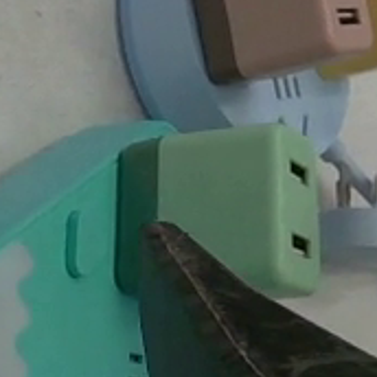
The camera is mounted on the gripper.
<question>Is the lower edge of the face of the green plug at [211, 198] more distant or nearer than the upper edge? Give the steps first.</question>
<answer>Normal (right, down, forward): x=-0.37, y=-0.18, z=-0.91
Result: Nearer.</answer>
